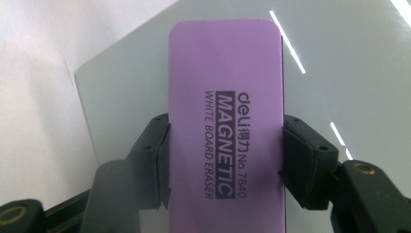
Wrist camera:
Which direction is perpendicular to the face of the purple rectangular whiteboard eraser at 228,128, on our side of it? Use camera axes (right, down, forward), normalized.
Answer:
(-0.05, -0.05, -1.00)
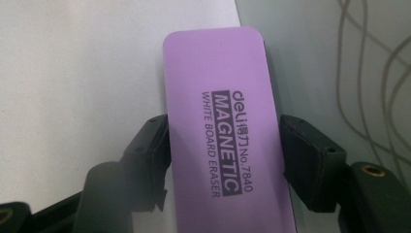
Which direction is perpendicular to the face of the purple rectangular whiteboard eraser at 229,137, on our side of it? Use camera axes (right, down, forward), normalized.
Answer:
(0.02, -0.18, -0.98)
